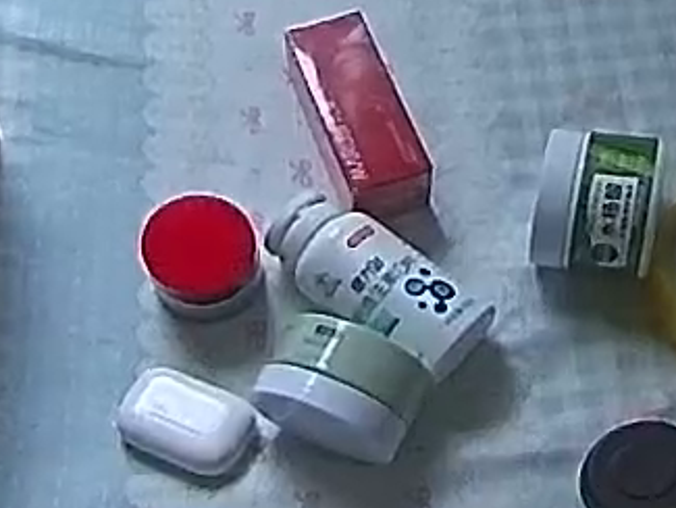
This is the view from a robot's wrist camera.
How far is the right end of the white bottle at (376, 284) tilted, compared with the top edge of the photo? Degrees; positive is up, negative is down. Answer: -32
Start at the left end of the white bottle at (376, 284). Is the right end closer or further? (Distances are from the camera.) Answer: Closer
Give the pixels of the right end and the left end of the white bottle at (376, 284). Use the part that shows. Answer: (479, 345) and (275, 219)
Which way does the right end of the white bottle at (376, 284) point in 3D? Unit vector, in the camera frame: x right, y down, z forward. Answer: [0.79, 0.53, -0.31]
